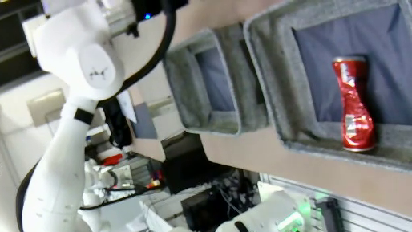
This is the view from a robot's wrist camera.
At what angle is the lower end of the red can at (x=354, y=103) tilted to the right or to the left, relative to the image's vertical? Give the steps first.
Ends: lower (x=358, y=151); upper (x=348, y=56)
Result: 6° to the right
